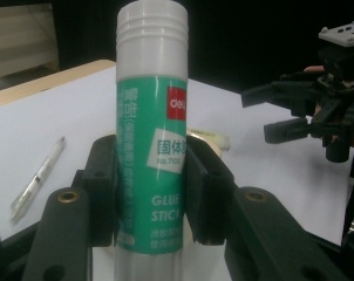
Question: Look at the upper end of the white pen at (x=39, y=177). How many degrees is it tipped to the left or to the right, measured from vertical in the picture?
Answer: 33° right

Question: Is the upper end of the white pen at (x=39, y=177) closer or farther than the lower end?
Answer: farther

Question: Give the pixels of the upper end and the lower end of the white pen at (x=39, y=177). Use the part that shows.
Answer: (x=65, y=138) and (x=10, y=221)

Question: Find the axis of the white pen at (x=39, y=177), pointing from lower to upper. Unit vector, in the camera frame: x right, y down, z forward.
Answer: (0.02, -0.57, 0.82)

